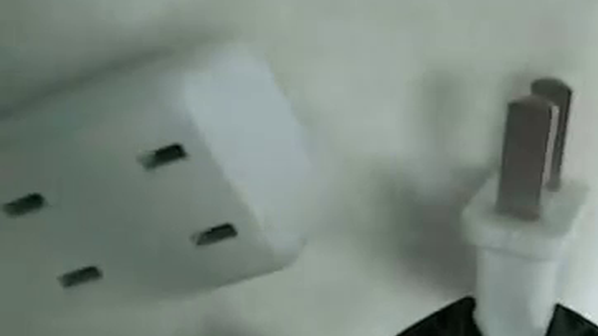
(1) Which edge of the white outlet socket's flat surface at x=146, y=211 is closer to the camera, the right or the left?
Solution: right
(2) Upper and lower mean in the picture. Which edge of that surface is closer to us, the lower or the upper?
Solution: upper
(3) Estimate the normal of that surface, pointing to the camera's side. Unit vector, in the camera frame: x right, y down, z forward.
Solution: x=-0.30, y=0.43, z=-0.85
